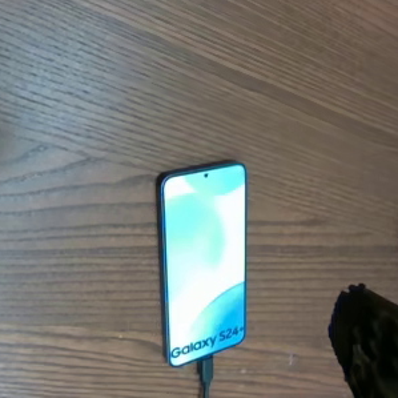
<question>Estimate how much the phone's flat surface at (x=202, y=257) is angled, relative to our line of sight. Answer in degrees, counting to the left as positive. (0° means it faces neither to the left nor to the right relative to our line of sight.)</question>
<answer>-37</answer>
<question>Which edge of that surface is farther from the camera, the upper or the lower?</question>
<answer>lower</answer>
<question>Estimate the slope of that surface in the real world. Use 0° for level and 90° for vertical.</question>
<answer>1°</answer>
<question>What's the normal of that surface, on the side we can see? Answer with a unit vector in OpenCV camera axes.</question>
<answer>[0.56, 0.26, -0.79]</answer>
